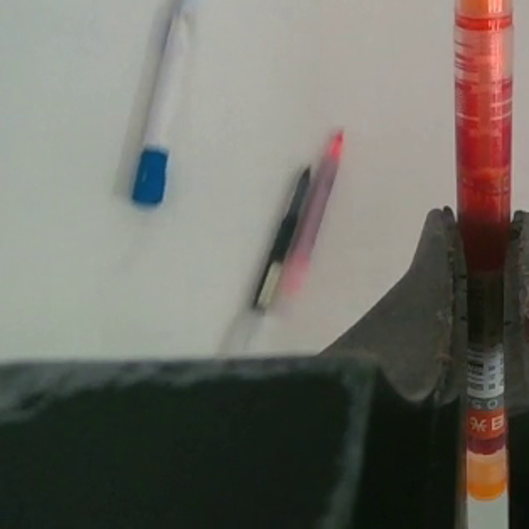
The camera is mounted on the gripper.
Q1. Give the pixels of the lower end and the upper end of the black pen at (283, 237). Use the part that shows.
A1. (257, 311) and (308, 167)

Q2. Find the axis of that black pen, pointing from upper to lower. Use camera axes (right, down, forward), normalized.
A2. [-0.29, 0.86, -0.41]

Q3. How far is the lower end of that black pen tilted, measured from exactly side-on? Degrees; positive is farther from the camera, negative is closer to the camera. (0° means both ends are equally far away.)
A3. -27

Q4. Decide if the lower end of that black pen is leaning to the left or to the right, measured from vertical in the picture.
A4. left

